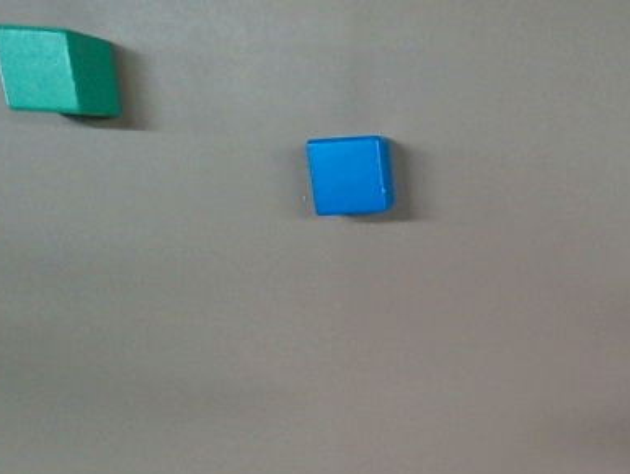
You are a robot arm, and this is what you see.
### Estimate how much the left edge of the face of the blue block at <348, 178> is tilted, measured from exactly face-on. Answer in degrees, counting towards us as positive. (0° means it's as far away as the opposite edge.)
-10

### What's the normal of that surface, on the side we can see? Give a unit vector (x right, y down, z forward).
[-0.23, 0.18, -0.96]

